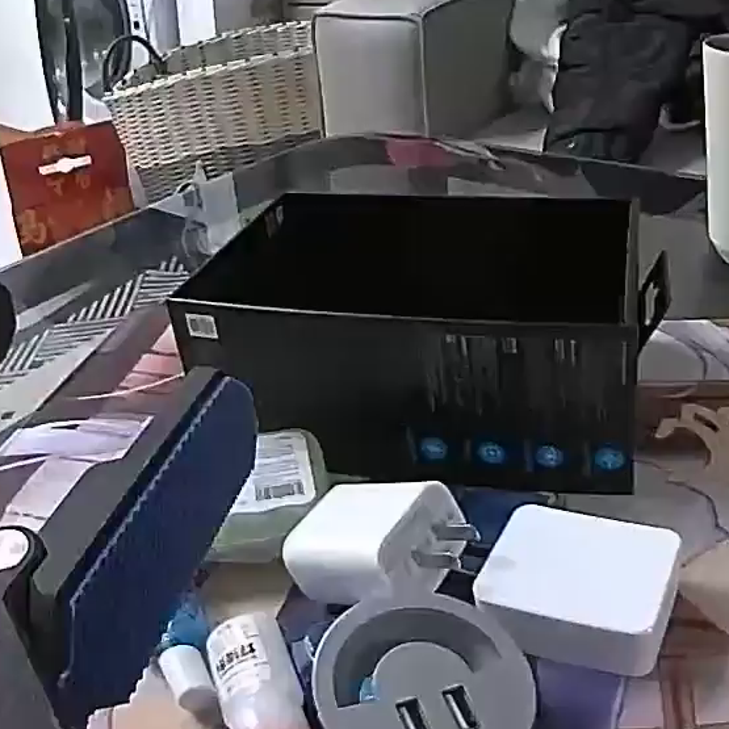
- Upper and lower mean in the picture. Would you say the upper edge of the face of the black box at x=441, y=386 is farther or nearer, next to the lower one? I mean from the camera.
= nearer
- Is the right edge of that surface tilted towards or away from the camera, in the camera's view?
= towards
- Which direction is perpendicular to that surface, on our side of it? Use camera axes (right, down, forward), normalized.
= x=-0.30, y=0.53, z=-0.79
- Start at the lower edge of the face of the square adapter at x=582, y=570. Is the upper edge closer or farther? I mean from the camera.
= farther
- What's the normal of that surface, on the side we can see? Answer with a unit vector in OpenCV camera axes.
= x=-0.12, y=-0.82, z=-0.57
